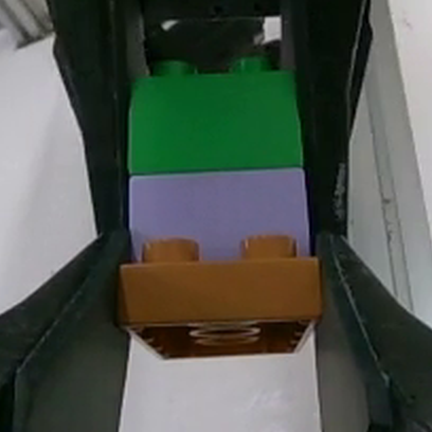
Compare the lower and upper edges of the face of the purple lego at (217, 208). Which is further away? Upper.
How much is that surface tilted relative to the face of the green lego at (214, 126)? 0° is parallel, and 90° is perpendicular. 3 degrees.
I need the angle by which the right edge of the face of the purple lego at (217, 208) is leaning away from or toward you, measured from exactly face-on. 3 degrees toward.
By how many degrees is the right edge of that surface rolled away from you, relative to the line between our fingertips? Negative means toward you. 0
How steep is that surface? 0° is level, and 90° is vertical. 33 degrees.
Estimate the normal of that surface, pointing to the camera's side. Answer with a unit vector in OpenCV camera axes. x=-0.05, y=-0.30, z=-0.95
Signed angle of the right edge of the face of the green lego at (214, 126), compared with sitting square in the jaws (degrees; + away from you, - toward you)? 0
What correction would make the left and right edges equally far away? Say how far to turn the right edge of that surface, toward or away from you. Turn it 4 degrees away from me.
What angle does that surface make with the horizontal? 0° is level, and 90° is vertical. 31 degrees.
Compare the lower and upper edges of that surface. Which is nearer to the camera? Lower.
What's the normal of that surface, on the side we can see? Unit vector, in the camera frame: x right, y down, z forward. x=-0.06, y=-0.34, z=-0.94
